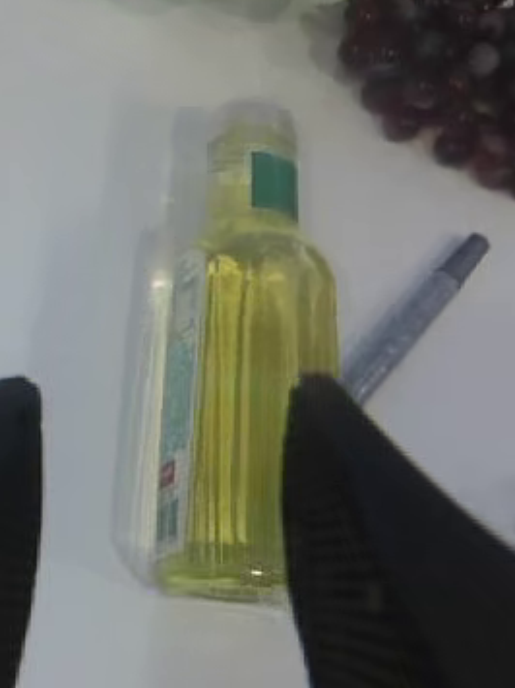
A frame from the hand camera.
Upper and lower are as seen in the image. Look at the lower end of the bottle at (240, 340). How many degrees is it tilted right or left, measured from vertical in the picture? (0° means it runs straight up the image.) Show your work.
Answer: Ends: lower (211, 598); upper (268, 103)
Result: 7° left.
